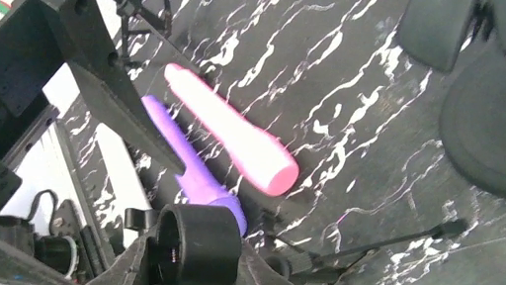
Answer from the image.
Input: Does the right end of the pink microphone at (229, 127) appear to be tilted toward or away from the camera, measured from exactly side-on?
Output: Toward
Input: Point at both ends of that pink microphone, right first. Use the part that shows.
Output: (290, 188) and (167, 65)
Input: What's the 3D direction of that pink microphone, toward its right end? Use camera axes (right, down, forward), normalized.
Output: x=0.53, y=0.52, z=-0.67
